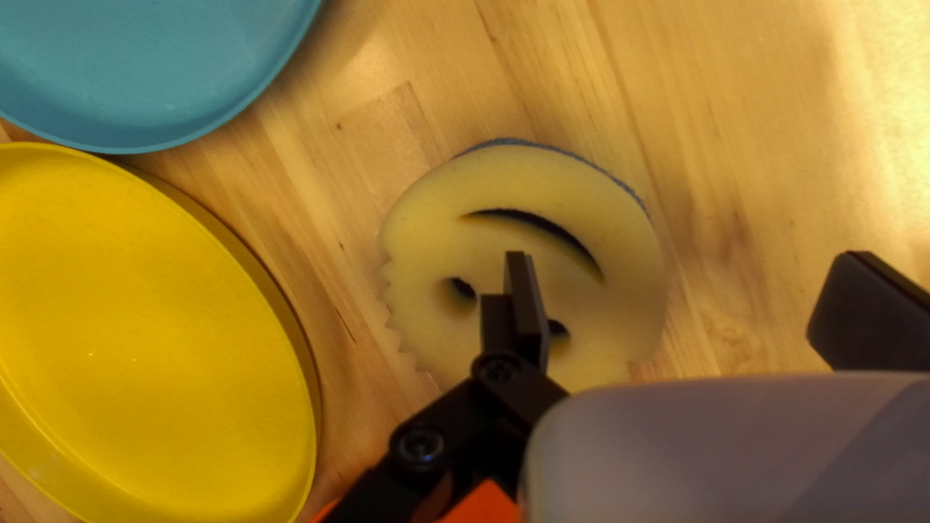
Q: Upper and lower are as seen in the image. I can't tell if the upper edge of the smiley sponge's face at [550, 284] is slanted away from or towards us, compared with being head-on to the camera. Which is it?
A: Towards.
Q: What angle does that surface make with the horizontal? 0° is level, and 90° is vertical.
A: 1°.
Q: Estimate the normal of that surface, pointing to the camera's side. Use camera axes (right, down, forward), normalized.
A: x=-0.23, y=0.36, z=-0.91
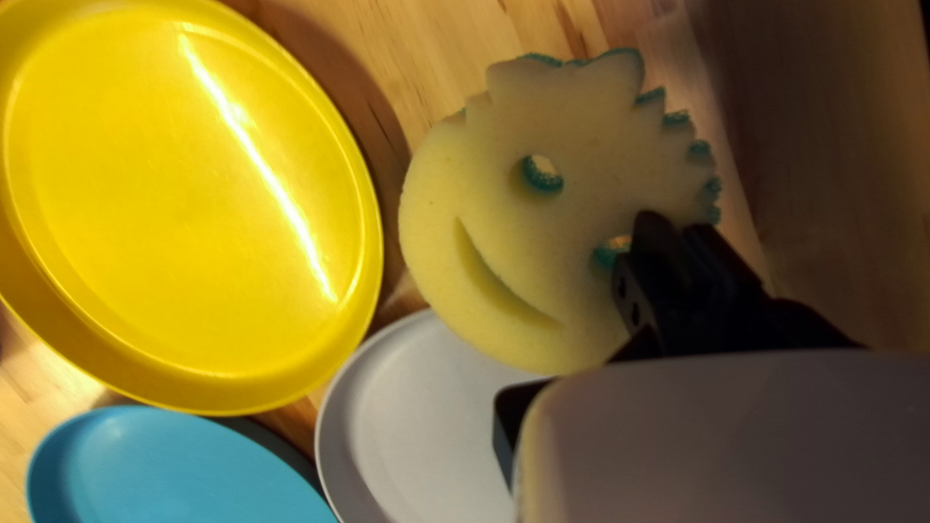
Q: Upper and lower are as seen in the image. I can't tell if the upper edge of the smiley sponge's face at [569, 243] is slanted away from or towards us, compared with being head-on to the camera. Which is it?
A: Towards.
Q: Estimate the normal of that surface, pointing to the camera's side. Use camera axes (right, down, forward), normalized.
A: x=-0.12, y=0.33, z=-0.94
